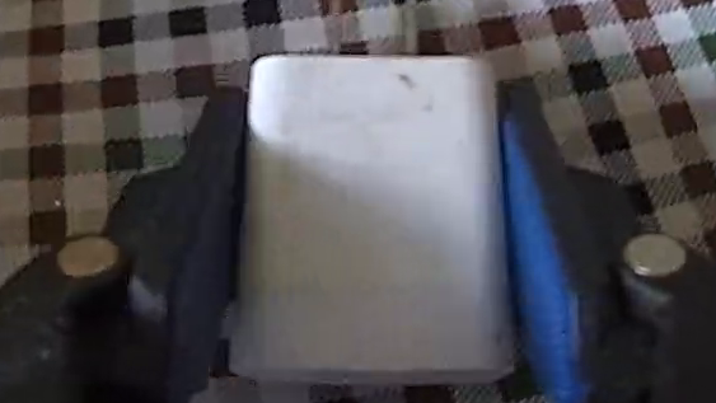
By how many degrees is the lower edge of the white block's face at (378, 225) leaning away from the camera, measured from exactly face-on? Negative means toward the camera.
-9
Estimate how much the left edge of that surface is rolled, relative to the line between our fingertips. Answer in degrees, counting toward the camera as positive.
-1
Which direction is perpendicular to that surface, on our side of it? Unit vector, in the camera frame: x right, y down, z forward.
x=-0.01, y=-0.19, z=-0.98
